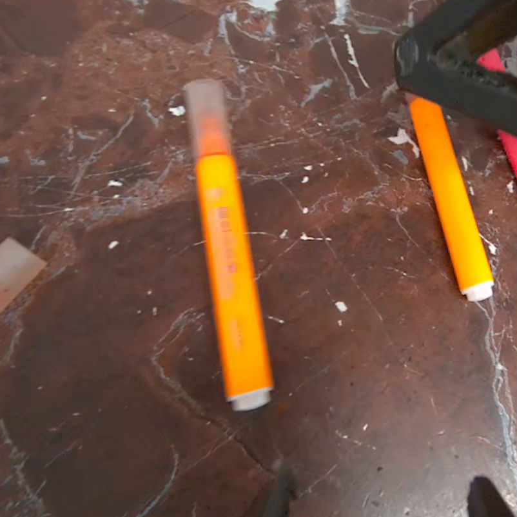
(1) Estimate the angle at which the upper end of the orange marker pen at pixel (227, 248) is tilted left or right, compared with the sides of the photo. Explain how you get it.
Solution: Ends: upper (200, 79); lower (253, 408)
Result: Left by 9 deg.
